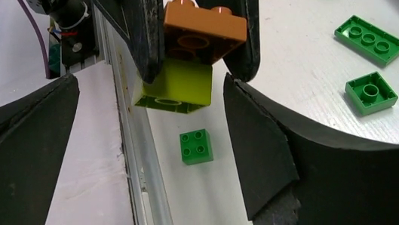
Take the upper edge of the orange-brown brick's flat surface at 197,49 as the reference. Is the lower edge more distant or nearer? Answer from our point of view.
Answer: more distant
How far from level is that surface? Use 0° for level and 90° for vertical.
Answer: 80°
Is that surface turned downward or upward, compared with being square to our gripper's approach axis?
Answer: down
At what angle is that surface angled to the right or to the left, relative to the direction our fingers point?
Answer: 6° left
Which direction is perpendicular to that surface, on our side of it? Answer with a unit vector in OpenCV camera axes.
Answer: (-0.07, 0.98, -0.19)
